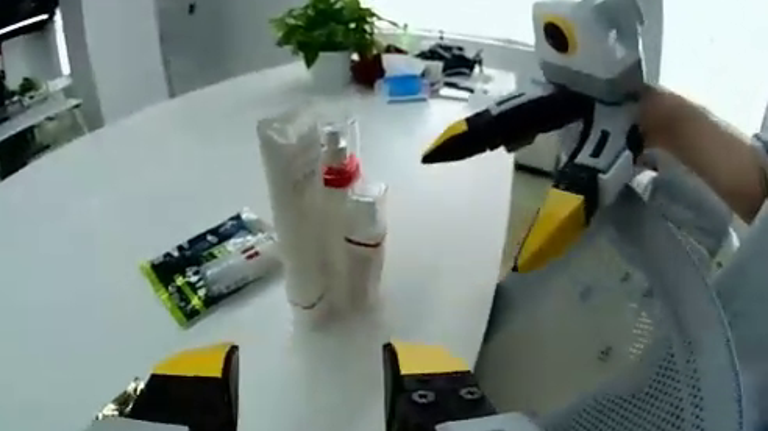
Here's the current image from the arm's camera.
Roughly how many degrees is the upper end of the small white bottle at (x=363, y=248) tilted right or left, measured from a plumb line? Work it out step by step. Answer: Ends: upper (x=367, y=183); lower (x=359, y=312)
Axis, lower to upper (right, down, forward): [0.07, -0.86, -0.50]
Up: [0.06, -0.82, -0.56]
Result: 1° right
